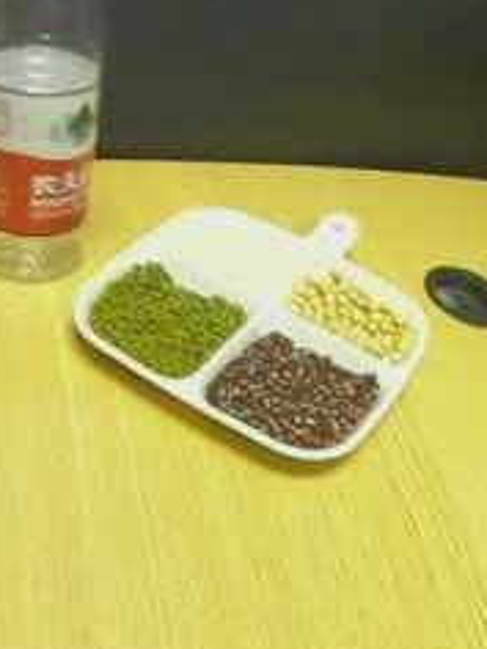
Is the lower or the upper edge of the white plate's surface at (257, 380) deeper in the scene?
the upper edge
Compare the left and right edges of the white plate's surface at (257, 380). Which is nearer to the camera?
the left edge
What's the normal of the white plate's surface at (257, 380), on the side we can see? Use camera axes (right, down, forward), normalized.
[0.20, -0.71, -0.67]
